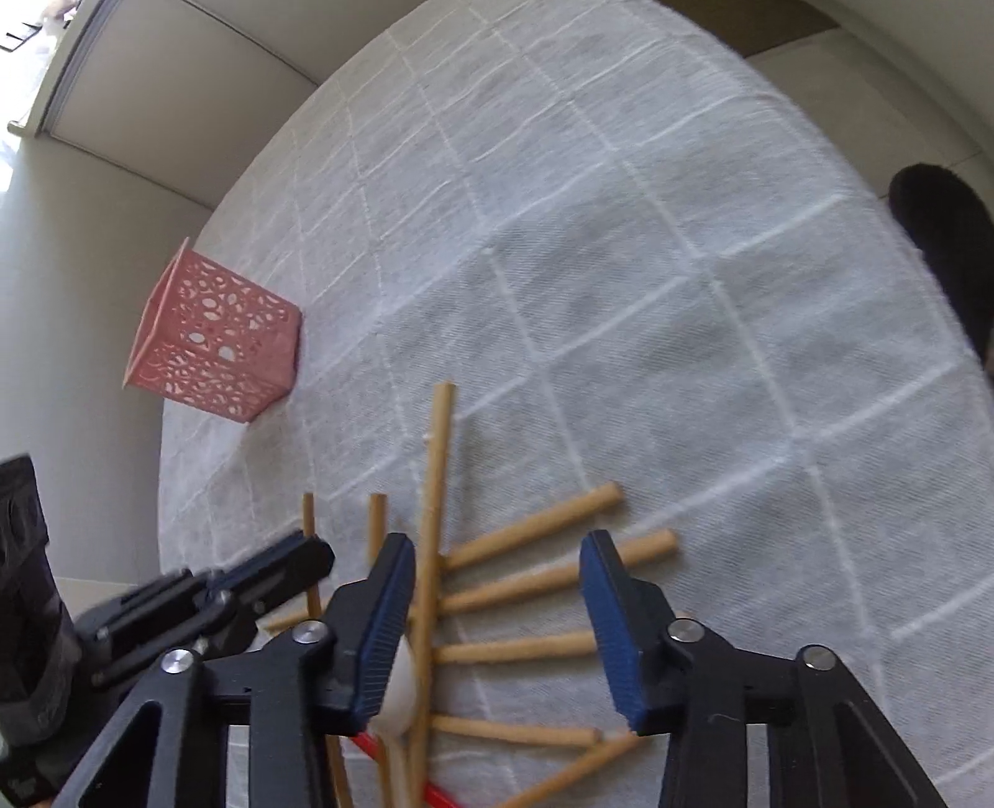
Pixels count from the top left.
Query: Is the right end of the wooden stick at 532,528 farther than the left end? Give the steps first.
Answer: Ends: right 621,489; left 441,563
Axis, left to right (right, down, forward): x=0.80, y=-0.46, z=-0.40
Result: no
